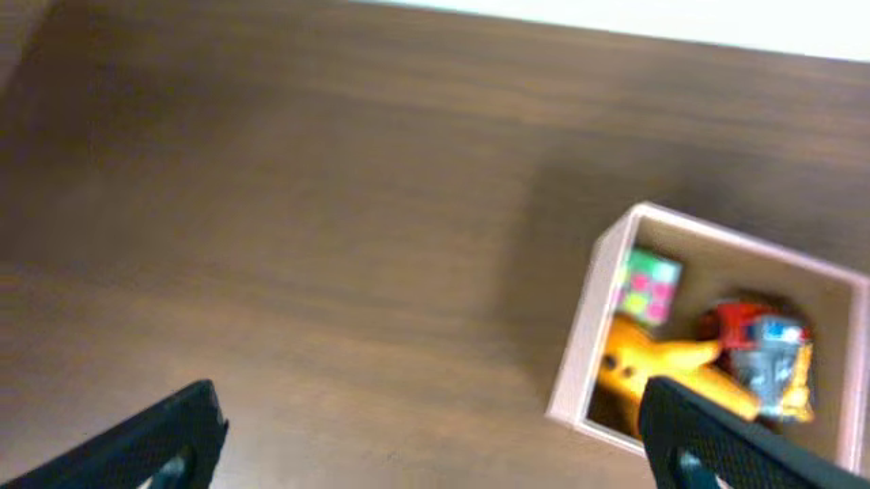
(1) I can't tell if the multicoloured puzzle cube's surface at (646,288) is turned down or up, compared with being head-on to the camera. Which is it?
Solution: Up.
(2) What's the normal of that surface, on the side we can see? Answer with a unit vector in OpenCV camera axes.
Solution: (-0.01, -0.30, -0.96)
